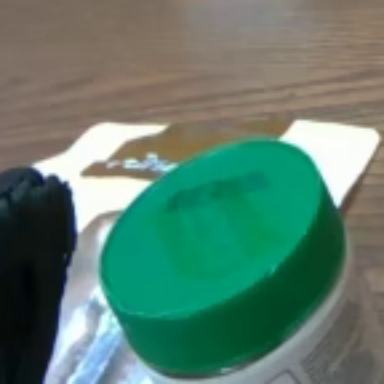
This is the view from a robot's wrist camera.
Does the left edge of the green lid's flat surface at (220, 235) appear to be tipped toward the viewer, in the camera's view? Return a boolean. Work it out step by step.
Normal (right, down, forward): [-0.36, -0.72, -0.60]
Result: false
